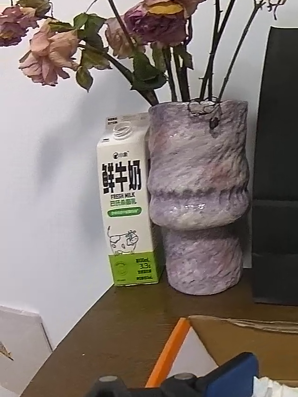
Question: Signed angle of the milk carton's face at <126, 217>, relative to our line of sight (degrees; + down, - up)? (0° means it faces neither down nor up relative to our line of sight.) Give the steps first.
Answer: Normal (right, down, forward): (-0.23, 0.21, -0.95)
Result: 16

